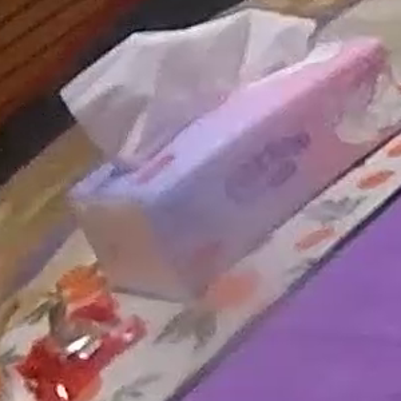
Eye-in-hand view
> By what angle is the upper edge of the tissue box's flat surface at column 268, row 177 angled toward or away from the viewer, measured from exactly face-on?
5 deg toward the viewer
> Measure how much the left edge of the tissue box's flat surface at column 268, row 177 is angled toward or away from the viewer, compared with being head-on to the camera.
36 deg toward the viewer
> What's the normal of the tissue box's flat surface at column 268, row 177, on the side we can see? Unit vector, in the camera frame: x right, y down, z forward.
x=0.53, y=0.07, z=-0.85
